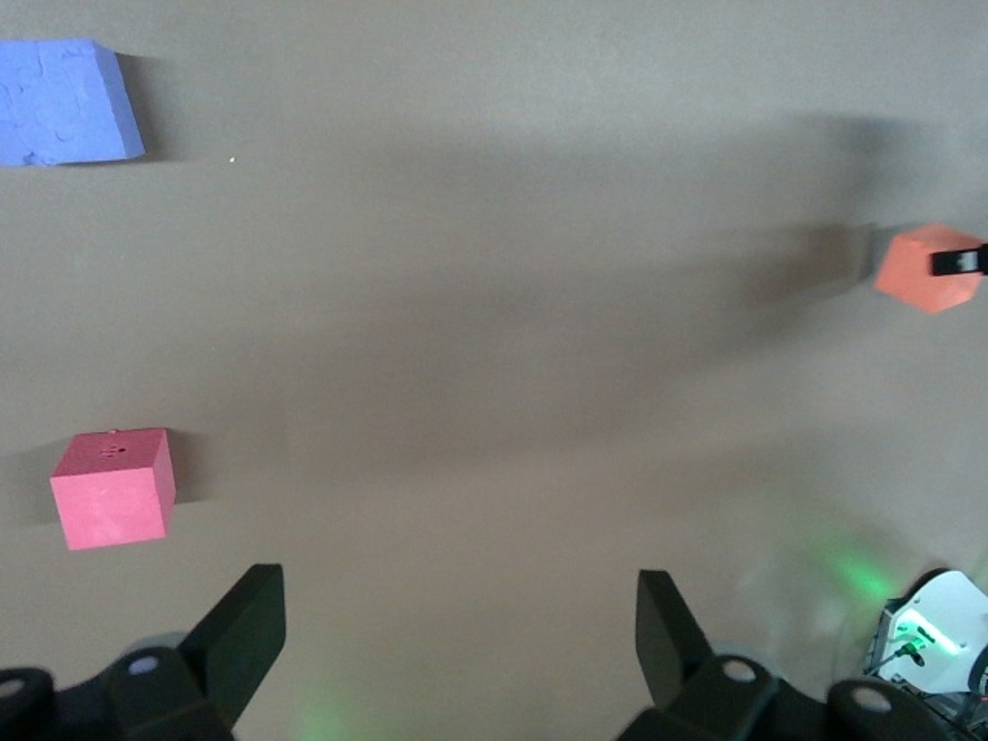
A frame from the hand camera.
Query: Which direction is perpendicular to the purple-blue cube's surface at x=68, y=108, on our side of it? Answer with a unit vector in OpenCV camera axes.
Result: x=0.31, y=0.37, z=-0.88
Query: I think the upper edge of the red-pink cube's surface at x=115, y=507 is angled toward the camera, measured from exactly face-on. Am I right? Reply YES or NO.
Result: YES
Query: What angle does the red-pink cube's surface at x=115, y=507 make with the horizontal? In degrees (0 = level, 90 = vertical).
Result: 1 degree.
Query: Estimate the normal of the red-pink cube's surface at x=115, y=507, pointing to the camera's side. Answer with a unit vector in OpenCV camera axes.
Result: x=0.33, y=0.37, z=-0.87
